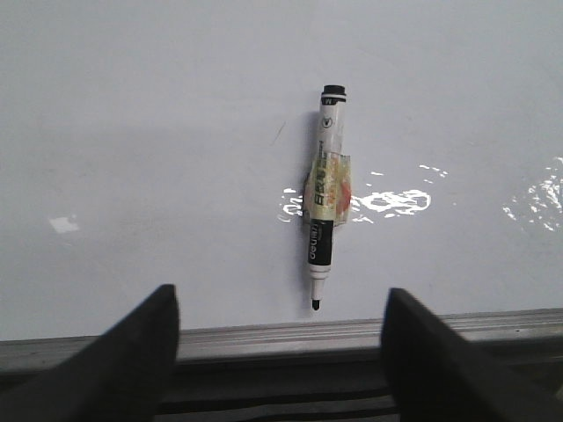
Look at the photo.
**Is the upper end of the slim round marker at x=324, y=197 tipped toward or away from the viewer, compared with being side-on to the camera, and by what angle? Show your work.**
Ends: upper x=333, y=85; lower x=315, y=309
Axis, lower to upper (right, down, forward): (0.07, -0.99, -0.13)
Result: Toward the viewer by 6°.

